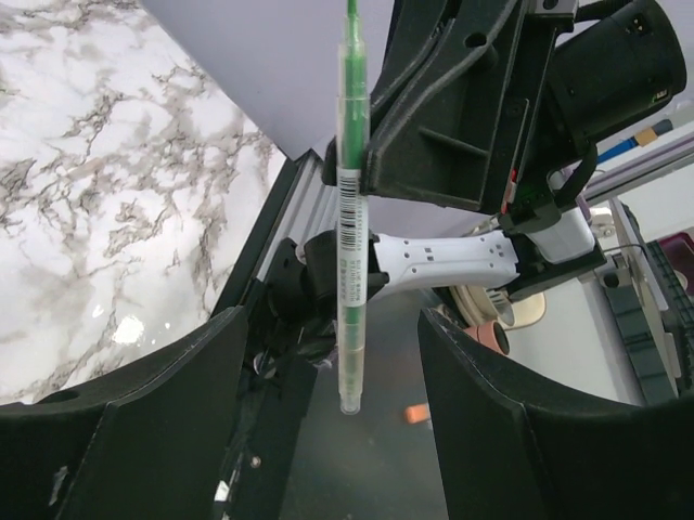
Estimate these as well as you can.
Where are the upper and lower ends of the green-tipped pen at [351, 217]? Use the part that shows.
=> [353, 0] and [350, 414]
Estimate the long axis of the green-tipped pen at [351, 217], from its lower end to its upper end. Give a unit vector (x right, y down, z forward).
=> (0.00, -0.90, -0.43)
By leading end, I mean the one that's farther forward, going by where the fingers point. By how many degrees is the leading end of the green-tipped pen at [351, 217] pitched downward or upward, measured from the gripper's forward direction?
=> 66 deg up.
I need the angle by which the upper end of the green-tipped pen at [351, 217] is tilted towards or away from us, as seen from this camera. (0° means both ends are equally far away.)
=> 24 deg towards.
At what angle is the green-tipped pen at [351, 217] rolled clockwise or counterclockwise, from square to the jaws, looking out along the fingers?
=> 1 deg CW.
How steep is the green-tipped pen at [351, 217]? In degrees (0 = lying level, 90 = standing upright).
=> 35 deg.
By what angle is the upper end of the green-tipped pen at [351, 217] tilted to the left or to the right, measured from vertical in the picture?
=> 0 deg.
